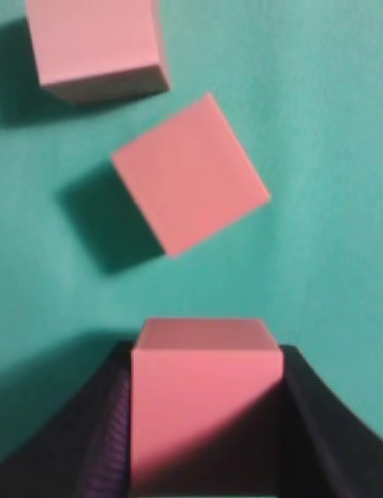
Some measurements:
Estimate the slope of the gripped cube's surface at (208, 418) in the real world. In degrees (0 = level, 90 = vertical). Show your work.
Normal (right, down, forward): [0.01, 0.07, -1.00]
Up: [-0.03, 0.10, -0.99]
Result: 3 degrees
